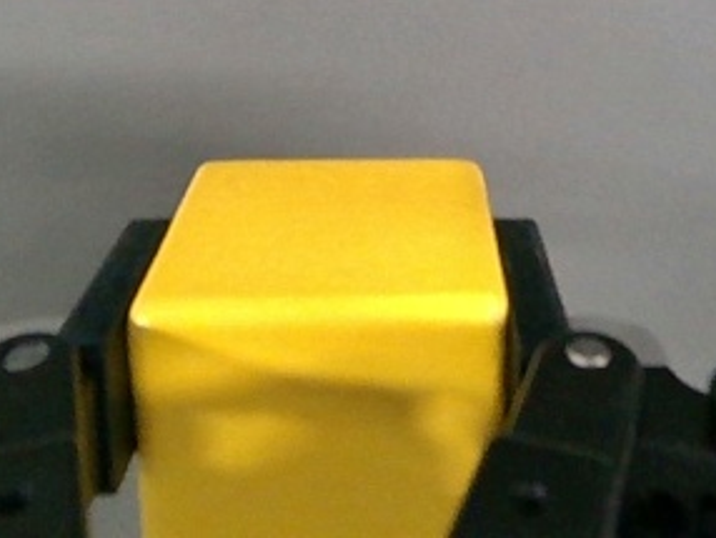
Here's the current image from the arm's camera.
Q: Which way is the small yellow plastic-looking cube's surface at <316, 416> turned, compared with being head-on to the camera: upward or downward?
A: Down
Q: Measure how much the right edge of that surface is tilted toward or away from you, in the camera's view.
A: Toward by 3 degrees
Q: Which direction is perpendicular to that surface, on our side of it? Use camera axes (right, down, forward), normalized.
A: [0.00, 0.48, -0.88]
